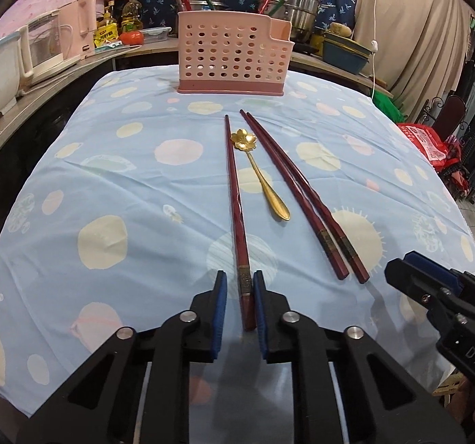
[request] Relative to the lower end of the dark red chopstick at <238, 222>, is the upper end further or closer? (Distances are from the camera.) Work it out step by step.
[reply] Ends: upper <226, 114>; lower <250, 330>
Axis, lower to upper (right, down, forward): (-0.09, -0.82, 0.56)
Result: further
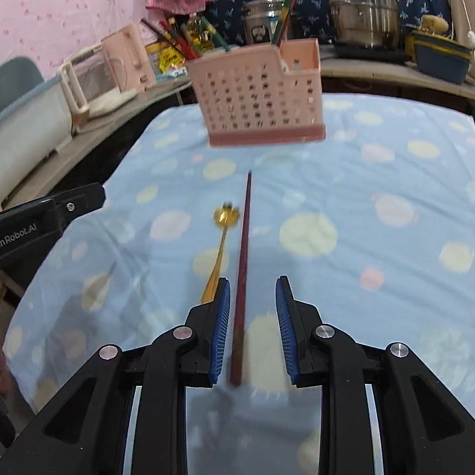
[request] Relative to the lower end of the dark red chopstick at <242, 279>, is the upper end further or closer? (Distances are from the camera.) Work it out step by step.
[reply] Ends: upper <249, 170>; lower <235, 386>
Axis, lower to upper (right, down, forward): (0.07, -0.75, 0.66)
Result: further
